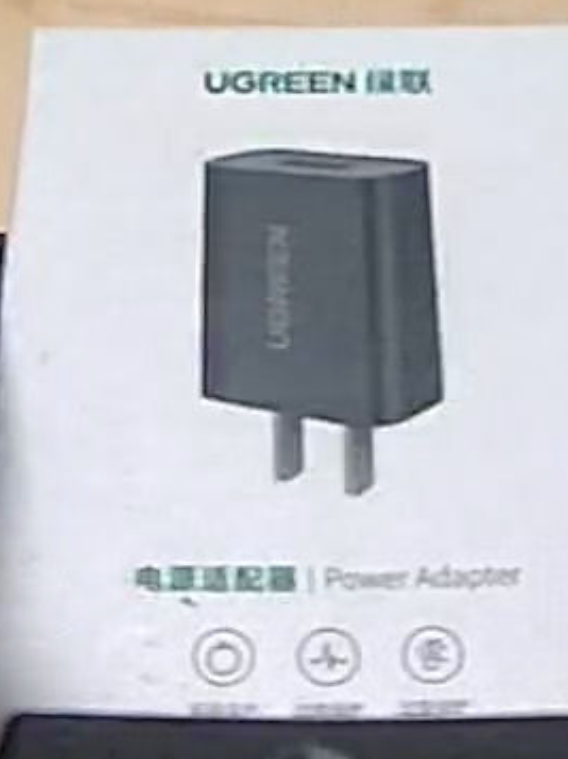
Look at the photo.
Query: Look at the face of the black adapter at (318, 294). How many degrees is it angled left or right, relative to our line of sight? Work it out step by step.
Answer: Normal (right, down, forward): [-0.04, -0.41, -0.91]
Result: Left by 1°
